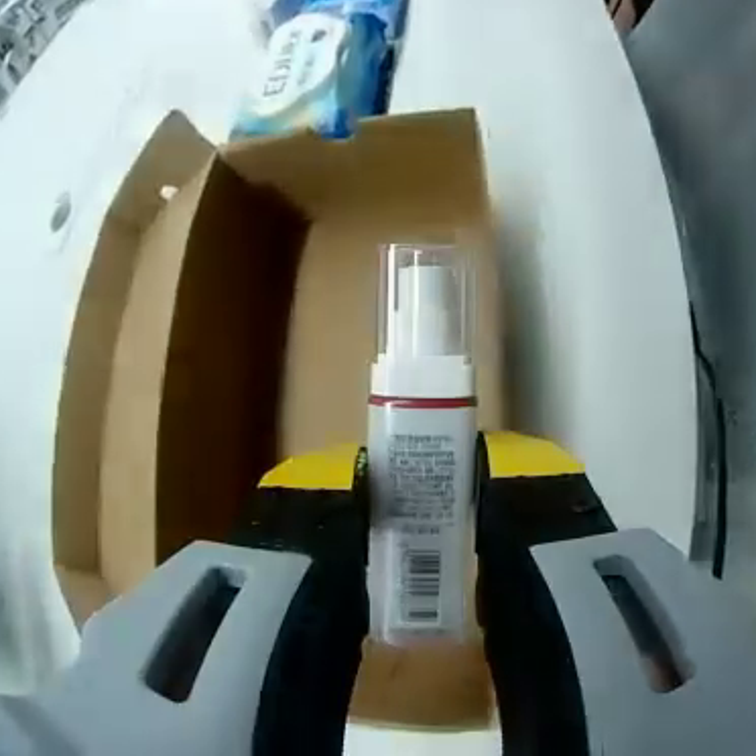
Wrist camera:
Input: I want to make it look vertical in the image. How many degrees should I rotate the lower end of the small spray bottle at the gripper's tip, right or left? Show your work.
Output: Ends: lower (x=417, y=644); upper (x=426, y=245)
Result: turn it right by 1°
